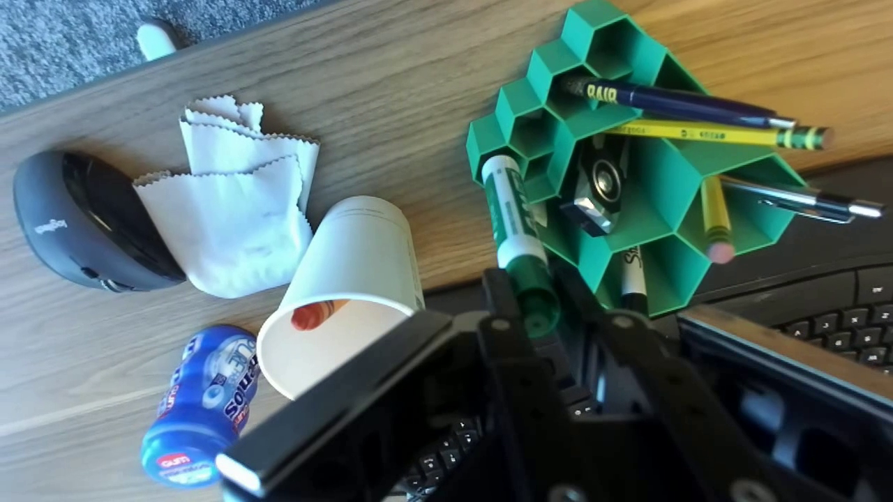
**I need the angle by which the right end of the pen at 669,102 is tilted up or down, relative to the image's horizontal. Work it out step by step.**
Ends: right 794,126; left 560,81
Result: 11 degrees down.

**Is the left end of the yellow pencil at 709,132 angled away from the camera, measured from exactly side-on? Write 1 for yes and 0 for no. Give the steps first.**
Ends: left 606,125; right 832,140
Axis, right to left (right, down, forward): x=-0.42, y=-0.26, z=0.87
Result: 1

